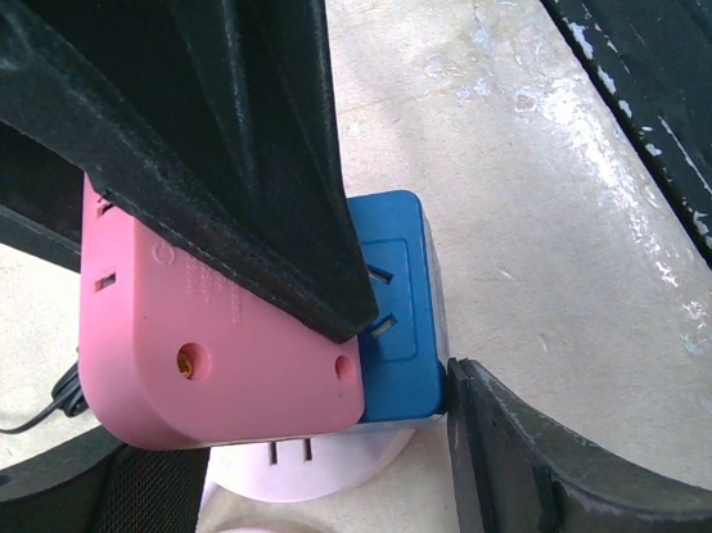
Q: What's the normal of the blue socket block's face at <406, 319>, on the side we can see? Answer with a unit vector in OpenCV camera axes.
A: [-0.14, -0.28, -0.95]
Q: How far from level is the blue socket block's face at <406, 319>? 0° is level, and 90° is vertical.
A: 11°
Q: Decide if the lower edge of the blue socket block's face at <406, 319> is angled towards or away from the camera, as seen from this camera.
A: Towards the camera
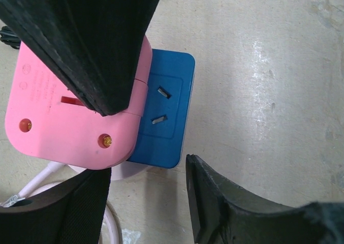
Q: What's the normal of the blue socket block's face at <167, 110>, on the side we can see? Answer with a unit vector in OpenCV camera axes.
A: [-0.02, -0.09, -1.00]
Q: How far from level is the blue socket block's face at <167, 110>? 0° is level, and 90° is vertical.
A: 4°
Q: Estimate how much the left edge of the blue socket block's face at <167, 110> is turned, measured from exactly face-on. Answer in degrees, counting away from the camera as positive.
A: 2
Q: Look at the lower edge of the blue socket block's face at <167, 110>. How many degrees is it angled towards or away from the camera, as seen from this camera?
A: Towards the camera by 8°
